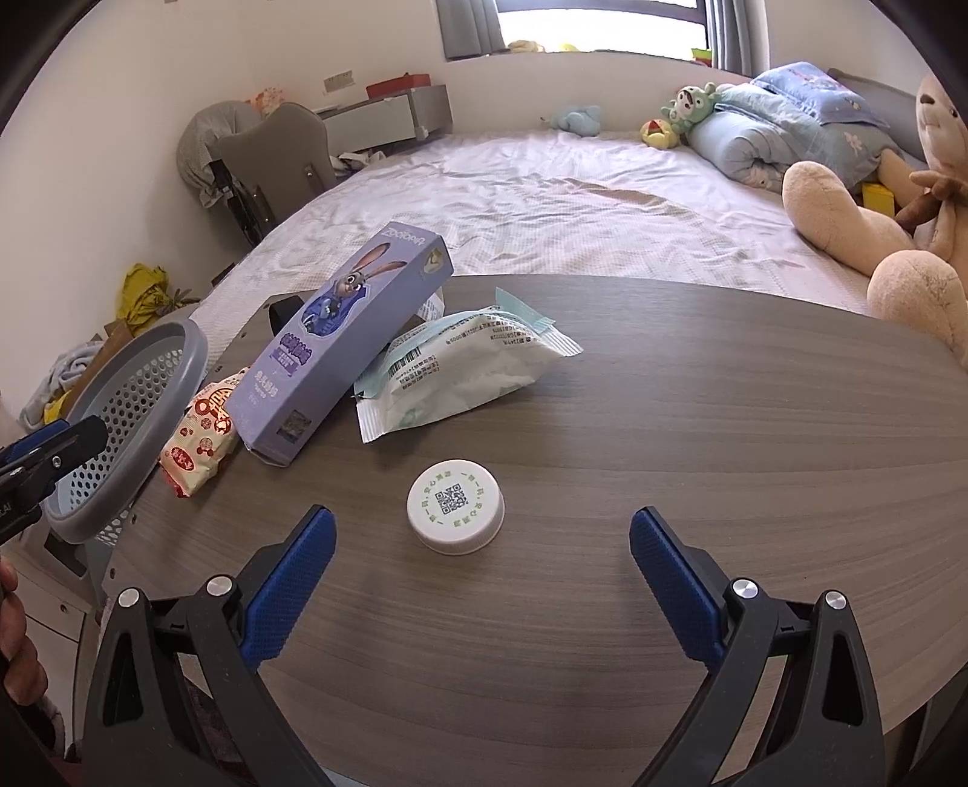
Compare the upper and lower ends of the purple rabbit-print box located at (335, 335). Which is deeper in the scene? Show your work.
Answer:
Ends: upper (435, 231); lower (249, 449)
Axis, lower to upper (right, down, forward): x=0.58, y=-0.77, z=0.25
Result: The upper end
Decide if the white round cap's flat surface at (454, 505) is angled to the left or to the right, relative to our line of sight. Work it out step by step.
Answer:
Normal (right, down, forward): x=-0.14, y=-0.66, z=-0.74
Result: To the left
